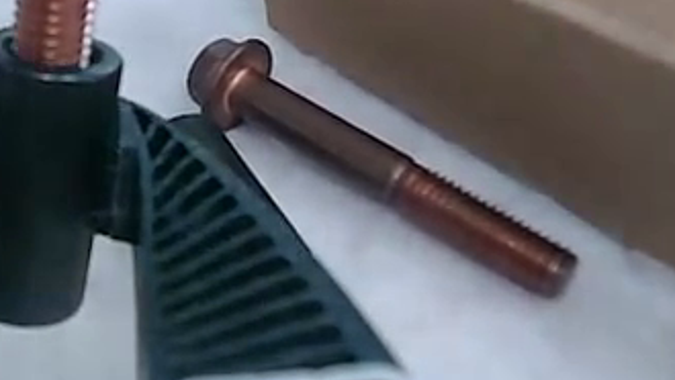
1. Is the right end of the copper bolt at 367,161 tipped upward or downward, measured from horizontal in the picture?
down
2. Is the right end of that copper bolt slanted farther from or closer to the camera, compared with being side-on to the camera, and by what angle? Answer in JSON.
{"direction": "closer", "degrees": 20}
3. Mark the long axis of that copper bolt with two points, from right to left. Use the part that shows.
568,282 and 196,58
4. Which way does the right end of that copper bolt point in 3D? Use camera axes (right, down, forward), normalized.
(0.79, 0.51, -0.33)
